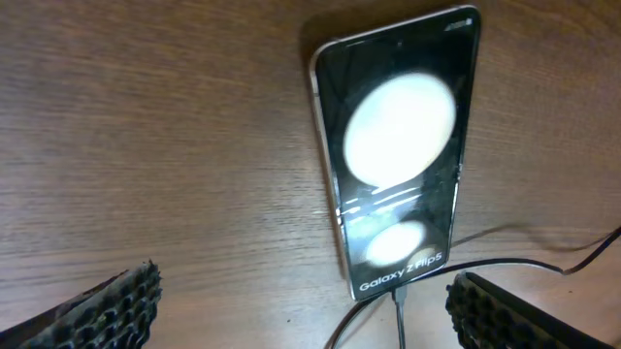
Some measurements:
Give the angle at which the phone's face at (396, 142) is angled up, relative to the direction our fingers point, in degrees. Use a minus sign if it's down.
-8
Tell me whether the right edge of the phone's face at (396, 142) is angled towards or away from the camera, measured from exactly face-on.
Away.
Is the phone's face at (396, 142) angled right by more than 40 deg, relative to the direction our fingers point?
No.
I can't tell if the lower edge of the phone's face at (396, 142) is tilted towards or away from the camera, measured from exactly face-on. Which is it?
Away.
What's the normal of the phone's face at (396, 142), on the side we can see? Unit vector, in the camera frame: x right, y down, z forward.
x=0.31, y=0.54, z=-0.78
